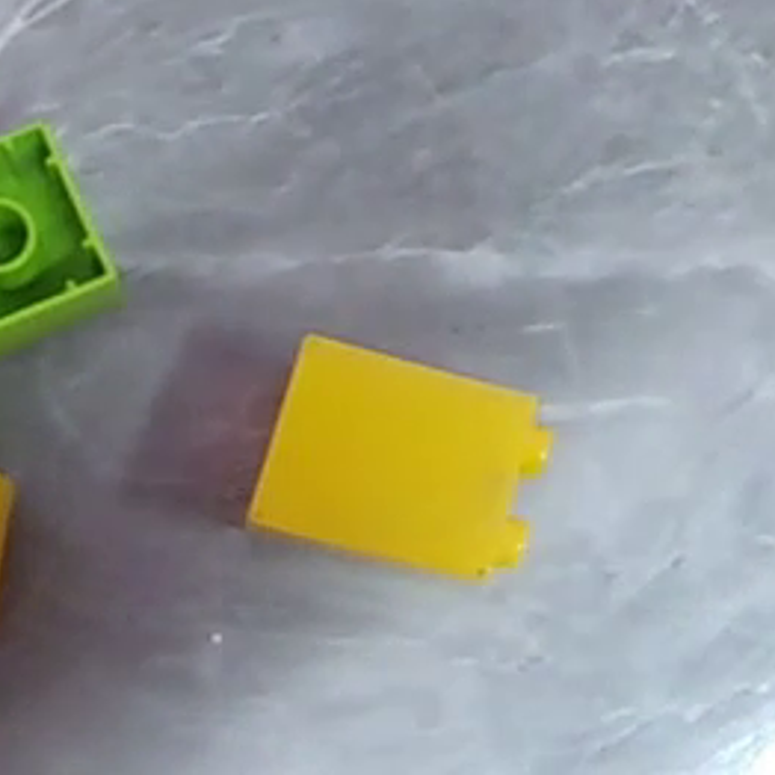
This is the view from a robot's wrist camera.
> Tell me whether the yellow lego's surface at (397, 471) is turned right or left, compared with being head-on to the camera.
Right.
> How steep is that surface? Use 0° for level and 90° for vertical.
2 degrees.
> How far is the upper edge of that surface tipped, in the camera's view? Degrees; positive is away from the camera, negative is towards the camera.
3
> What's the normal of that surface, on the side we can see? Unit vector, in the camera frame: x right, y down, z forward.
x=0.14, y=-0.13, z=-0.98
